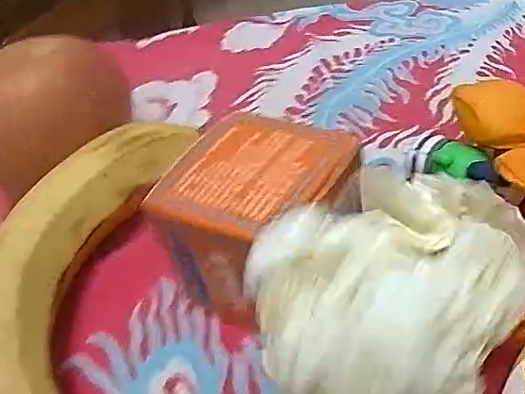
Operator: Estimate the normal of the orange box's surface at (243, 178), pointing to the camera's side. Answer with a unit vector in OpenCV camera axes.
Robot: [-0.22, -0.73, -0.65]
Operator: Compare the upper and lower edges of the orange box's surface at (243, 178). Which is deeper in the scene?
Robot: Upper
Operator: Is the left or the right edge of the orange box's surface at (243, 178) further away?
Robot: Left
